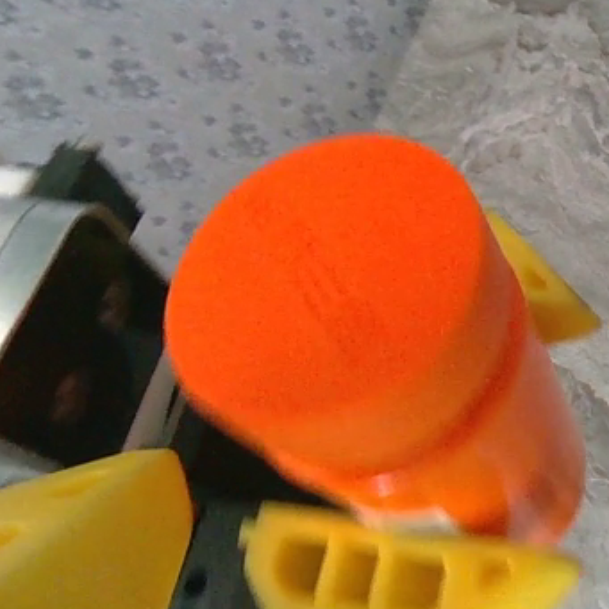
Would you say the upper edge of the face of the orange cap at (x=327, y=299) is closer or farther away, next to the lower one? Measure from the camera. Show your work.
Normal (right, down, forward): [-0.42, -0.44, -0.79]
Result: farther away
